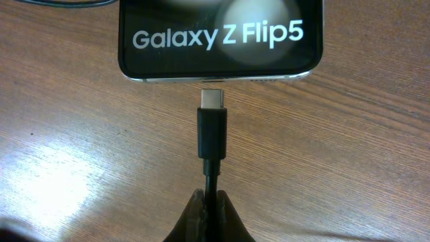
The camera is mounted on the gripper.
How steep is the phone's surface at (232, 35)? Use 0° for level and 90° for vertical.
8 deg
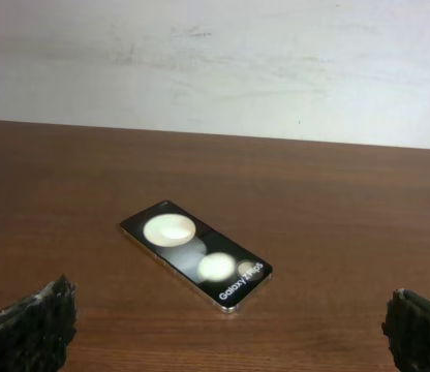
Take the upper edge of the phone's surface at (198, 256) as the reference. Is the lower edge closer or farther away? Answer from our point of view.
closer
